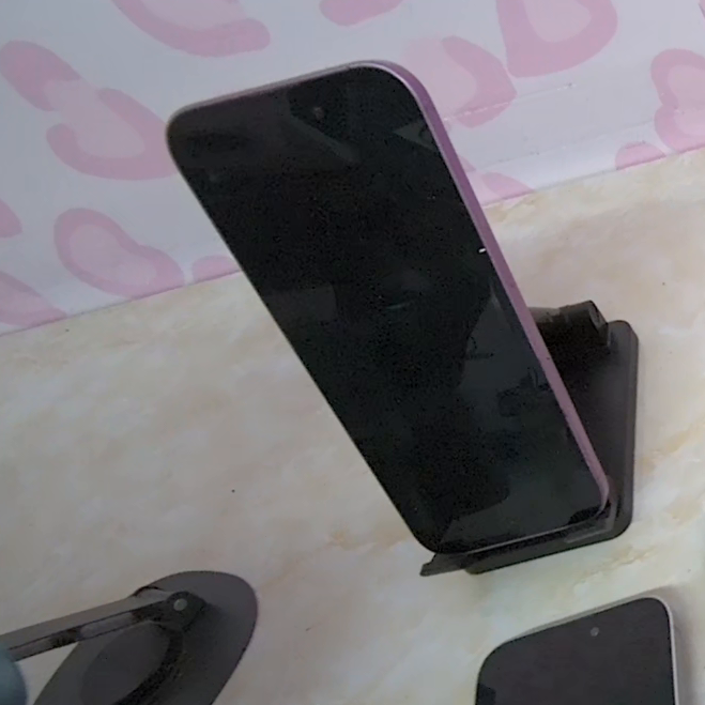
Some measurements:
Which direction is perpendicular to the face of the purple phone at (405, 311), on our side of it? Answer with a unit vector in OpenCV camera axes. [-0.43, 0.40, -0.81]
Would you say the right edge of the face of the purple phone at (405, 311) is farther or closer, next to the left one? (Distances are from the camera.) Closer.
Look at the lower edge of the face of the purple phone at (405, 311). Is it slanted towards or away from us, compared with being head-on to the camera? Away from us.
